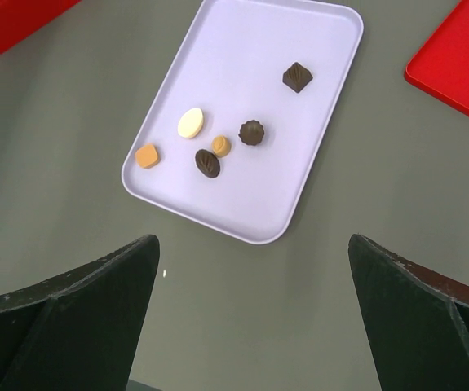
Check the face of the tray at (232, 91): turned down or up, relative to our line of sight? up
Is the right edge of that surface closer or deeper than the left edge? closer
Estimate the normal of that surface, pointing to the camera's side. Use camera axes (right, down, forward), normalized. [-0.29, -0.23, -0.93]
